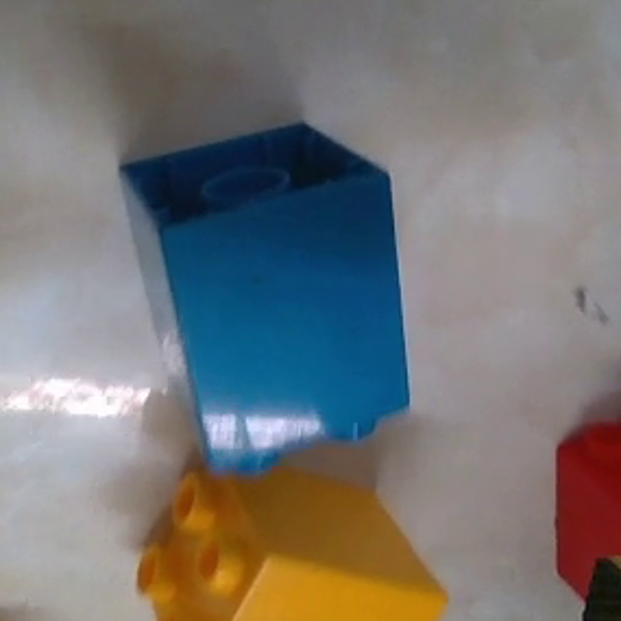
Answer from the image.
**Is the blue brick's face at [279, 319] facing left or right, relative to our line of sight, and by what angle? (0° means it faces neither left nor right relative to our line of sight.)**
right by 20°

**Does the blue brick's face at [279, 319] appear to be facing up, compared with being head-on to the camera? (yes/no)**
no

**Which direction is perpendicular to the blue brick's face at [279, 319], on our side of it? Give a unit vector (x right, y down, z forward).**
x=0.35, y=0.39, z=-0.85

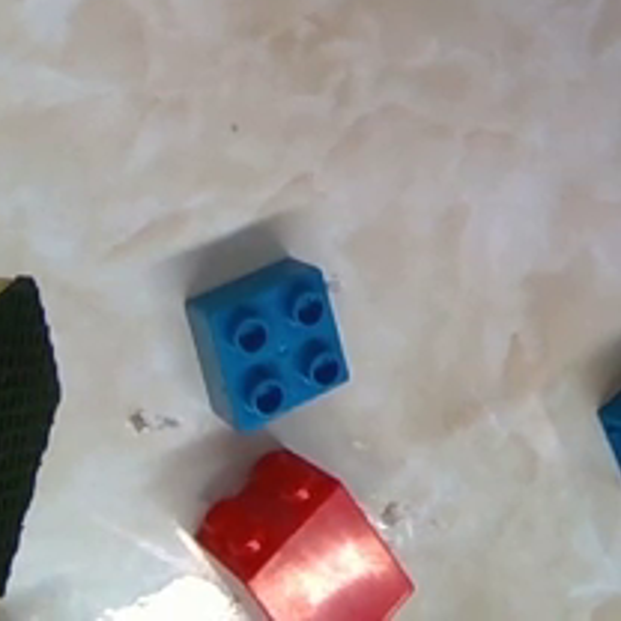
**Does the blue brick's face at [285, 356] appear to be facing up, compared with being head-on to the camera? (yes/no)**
no

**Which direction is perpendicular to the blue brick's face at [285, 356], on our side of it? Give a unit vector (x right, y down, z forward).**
x=0.37, y=0.19, z=-0.91

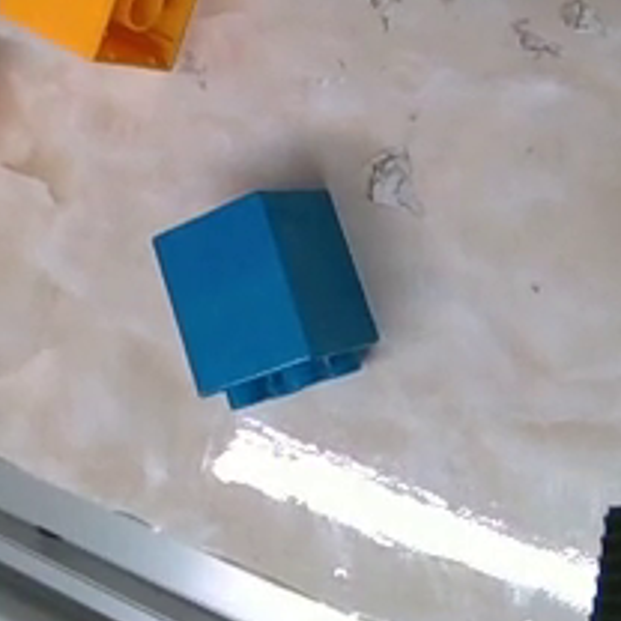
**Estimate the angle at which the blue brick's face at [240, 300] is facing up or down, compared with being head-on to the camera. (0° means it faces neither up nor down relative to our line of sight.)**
down by 5°

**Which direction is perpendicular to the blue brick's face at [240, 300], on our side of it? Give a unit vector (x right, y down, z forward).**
x=-0.50, y=0.09, z=-0.86

